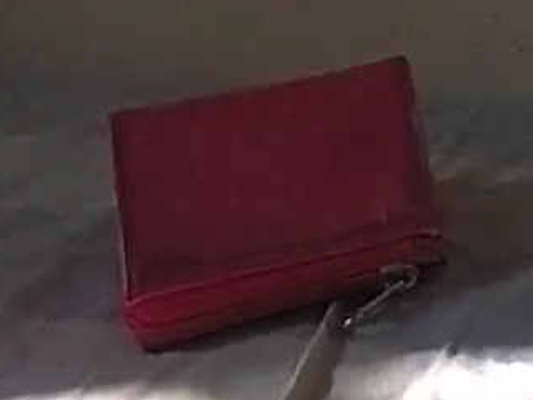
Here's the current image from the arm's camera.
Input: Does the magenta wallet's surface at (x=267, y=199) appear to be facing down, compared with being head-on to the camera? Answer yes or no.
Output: no
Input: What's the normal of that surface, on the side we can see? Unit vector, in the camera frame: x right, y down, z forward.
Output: (0.01, -0.53, -0.85)
